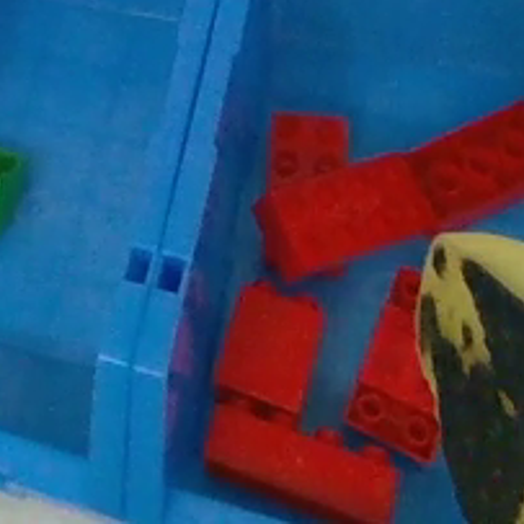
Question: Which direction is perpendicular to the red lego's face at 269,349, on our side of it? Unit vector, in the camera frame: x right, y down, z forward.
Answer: [0.06, -0.33, -0.94]

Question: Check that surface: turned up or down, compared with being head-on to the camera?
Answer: Up

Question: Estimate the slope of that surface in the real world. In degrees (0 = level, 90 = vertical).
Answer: 4°

